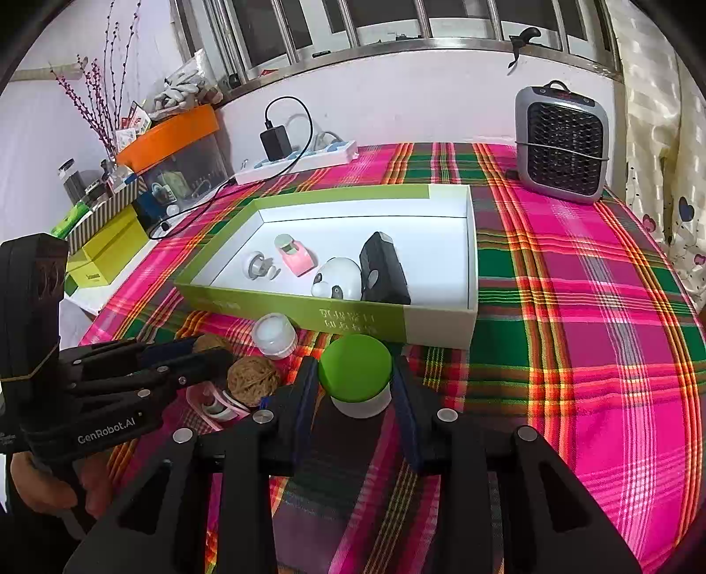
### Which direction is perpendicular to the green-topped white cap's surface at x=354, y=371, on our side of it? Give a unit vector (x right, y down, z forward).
(-0.18, -0.66, -0.73)

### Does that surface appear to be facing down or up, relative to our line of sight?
Up.

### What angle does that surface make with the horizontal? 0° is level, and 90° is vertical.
5 deg.

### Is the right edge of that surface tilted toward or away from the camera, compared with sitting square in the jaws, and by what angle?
11 deg toward.

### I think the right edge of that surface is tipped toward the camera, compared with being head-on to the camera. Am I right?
Yes.

